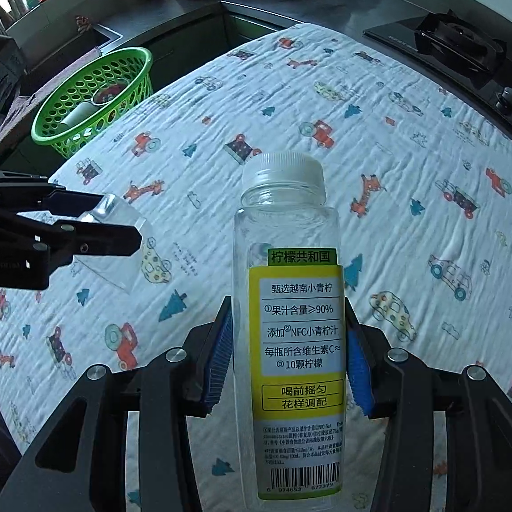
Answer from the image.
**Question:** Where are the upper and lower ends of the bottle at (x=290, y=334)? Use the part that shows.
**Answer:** (x=285, y=152) and (x=294, y=511)

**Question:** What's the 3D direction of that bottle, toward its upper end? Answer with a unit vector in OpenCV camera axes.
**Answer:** x=0.01, y=-0.97, z=0.25

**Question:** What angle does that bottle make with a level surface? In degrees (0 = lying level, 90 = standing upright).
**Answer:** 7°

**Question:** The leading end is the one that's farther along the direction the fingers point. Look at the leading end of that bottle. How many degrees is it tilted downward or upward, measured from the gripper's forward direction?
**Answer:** 56° upward

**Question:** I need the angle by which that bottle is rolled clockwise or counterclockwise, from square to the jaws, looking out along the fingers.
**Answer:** 2° counterclockwise

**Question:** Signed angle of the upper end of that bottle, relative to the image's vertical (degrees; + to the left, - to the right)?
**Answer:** 1

